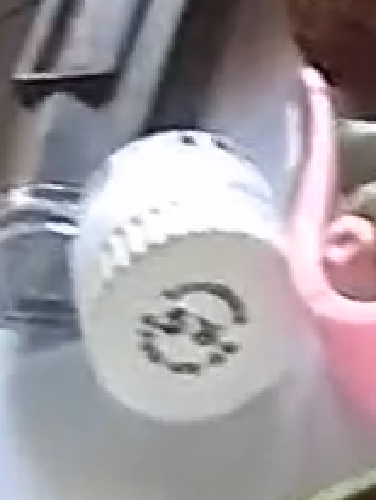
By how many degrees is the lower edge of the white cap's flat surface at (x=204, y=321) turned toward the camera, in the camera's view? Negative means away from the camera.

-36

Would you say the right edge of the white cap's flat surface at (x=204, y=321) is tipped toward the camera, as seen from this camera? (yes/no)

No.

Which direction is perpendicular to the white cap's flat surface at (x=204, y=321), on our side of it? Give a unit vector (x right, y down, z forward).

[0.09, 0.55, -0.83]

